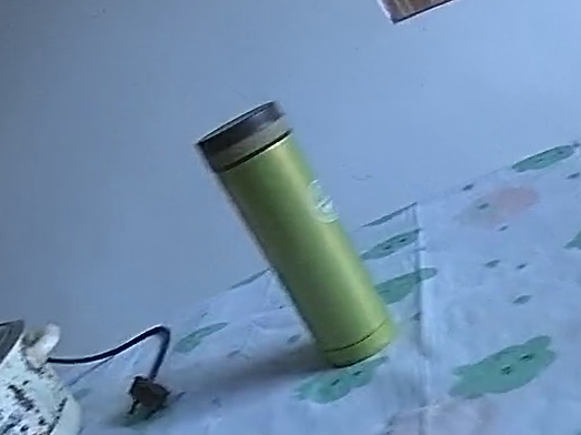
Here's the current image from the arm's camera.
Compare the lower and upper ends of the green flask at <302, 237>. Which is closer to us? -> The upper end
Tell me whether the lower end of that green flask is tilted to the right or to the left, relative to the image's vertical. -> To the right
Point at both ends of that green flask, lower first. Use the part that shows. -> <365, 358> and <236, 118>
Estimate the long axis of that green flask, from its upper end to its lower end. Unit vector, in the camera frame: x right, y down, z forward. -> (0.46, 0.86, 0.22)
